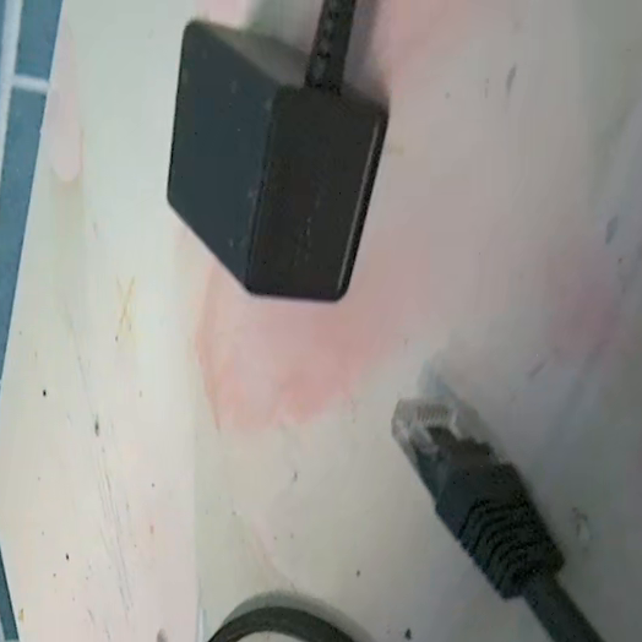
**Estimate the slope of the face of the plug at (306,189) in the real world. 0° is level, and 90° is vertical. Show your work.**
Normal (right, down, forward): x=0.41, y=0.38, z=-0.83
Up: x=-0.86, y=-0.06, z=-0.51
Result: 87°.

